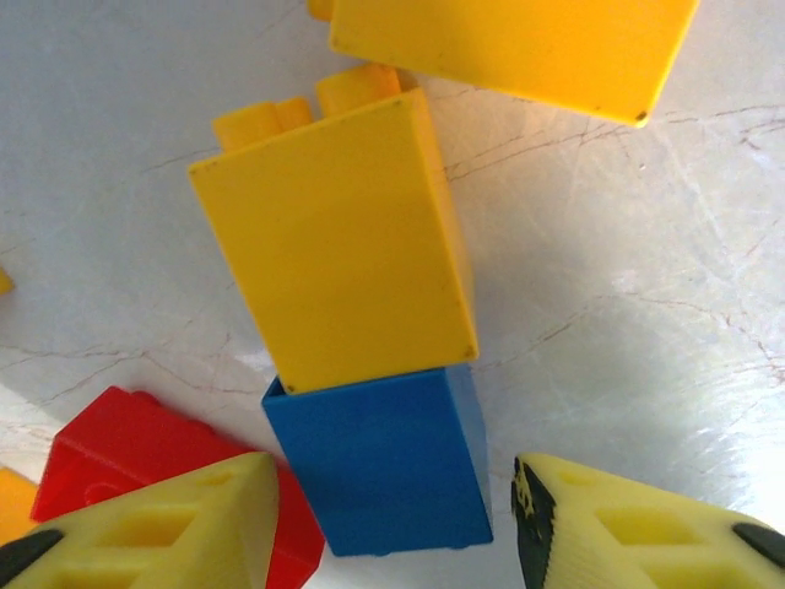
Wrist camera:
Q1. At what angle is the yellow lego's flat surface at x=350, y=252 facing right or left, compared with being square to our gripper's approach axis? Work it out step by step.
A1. Normal (right, down, forward): [-0.09, 0.42, -0.90]
Fingers: [-0.01, -0.44, 0.90]
Result: left by 6 degrees

